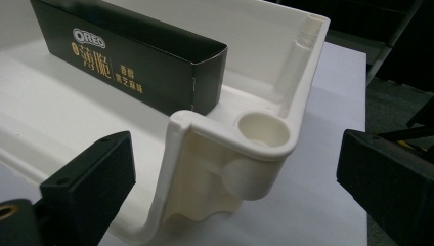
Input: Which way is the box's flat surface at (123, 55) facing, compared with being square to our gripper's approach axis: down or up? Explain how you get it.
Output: Normal (right, down, forward): [-0.50, 0.51, -0.70]
Fingers: [-0.01, -0.31, 0.95]
Result: Down.
